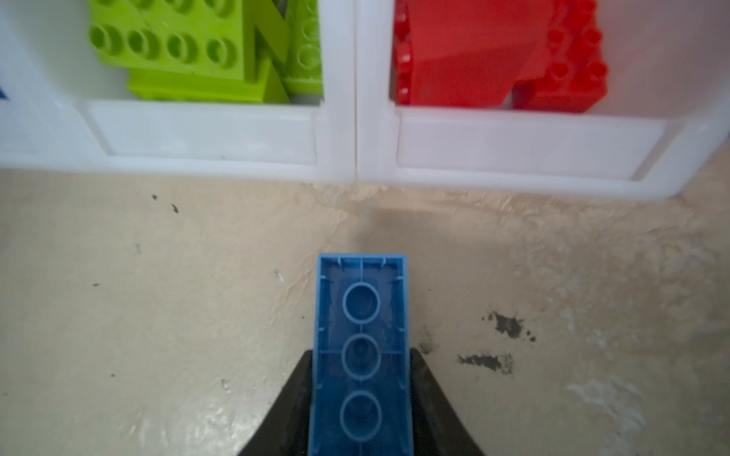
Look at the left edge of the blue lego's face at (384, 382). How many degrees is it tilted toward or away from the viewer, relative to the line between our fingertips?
1 degree toward

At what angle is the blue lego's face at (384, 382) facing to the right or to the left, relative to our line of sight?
6 degrees right

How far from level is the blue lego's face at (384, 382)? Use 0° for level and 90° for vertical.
8 degrees

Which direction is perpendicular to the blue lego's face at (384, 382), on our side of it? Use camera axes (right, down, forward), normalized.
(0.04, -0.30, -0.95)

